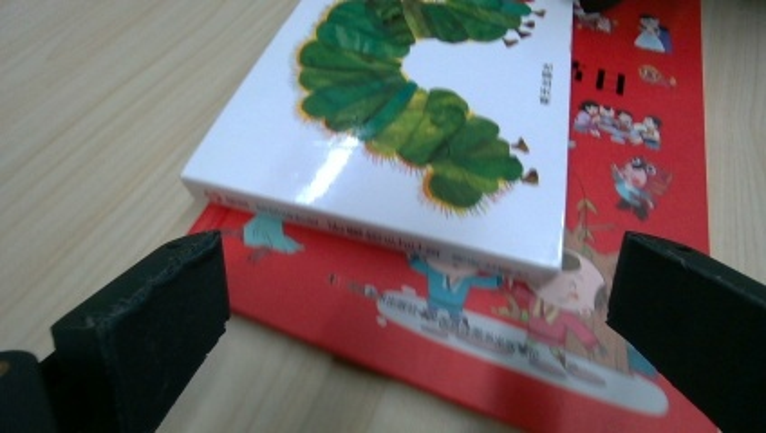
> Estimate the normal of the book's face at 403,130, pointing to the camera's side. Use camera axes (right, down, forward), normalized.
(0.00, -0.51, -0.86)
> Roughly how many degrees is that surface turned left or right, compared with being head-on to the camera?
3 degrees right
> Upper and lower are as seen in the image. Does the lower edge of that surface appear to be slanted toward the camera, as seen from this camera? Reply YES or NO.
YES
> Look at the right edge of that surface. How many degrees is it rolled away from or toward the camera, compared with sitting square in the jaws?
0 degrees
